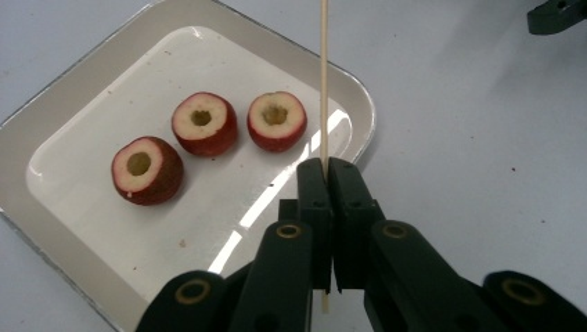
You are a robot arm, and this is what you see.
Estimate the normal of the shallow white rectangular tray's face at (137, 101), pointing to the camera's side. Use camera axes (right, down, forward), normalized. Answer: x=-0.02, y=-0.37, z=-0.93
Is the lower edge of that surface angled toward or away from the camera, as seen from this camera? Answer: toward the camera
